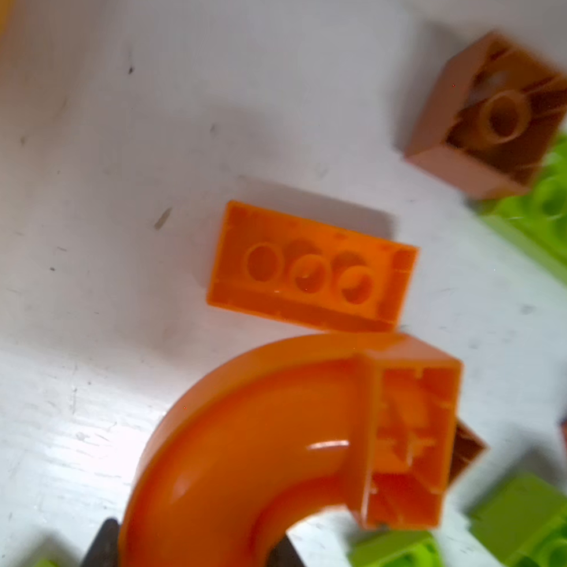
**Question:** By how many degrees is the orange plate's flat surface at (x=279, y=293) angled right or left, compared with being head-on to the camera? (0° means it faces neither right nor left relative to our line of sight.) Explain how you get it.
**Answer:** Normal (right, down, forward): x=0.28, y=0.04, z=-0.96
Result: 16° right

